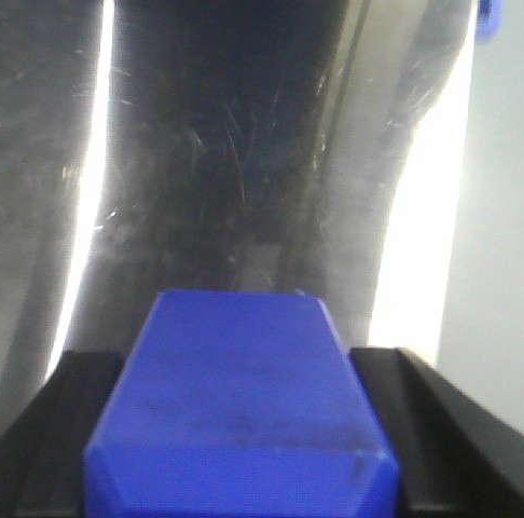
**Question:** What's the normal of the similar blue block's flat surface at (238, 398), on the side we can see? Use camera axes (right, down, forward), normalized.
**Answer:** (0.03, -0.95, -0.32)

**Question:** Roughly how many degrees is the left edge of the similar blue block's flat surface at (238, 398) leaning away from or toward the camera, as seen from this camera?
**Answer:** Toward by 2 degrees.

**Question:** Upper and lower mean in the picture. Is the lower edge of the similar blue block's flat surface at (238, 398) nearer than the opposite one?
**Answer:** Yes.

